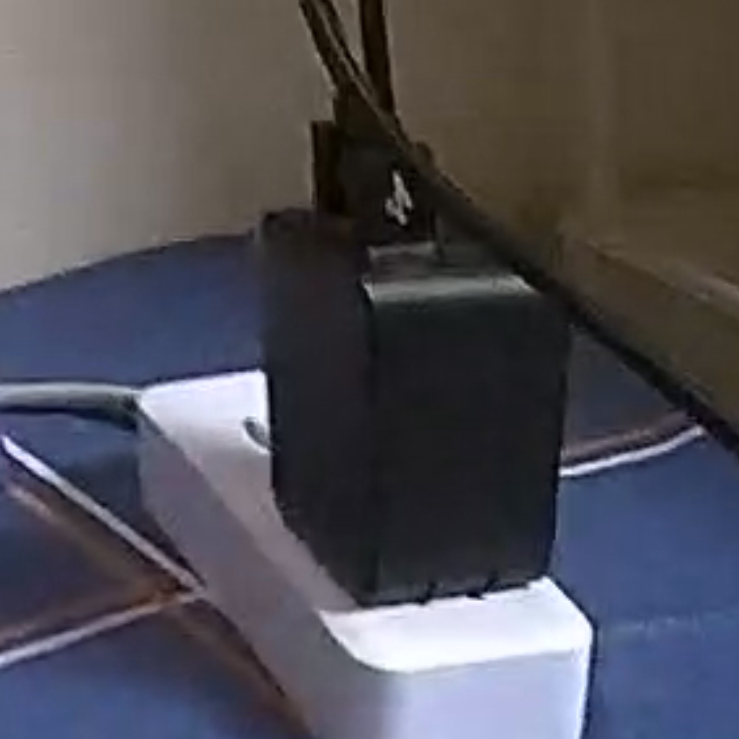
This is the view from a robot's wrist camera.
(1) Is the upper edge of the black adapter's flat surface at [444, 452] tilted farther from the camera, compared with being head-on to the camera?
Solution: no
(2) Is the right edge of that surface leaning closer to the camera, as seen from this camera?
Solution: no
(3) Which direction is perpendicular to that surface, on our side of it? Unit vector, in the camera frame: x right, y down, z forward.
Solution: x=0.38, y=0.44, z=-0.82
